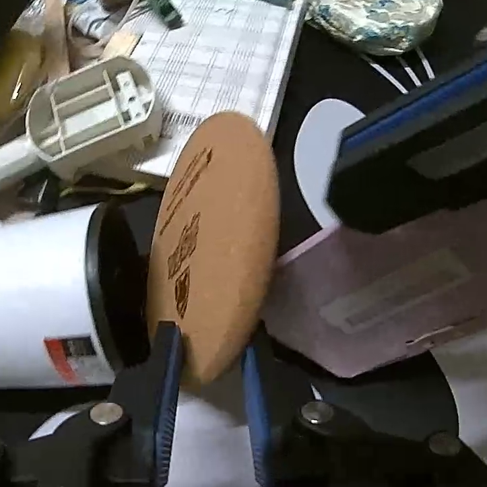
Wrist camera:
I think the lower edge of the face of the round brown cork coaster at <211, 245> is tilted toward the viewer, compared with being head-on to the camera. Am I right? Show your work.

Normal (right, down, forward): x=-0.84, y=-0.19, z=-0.51
Result: yes

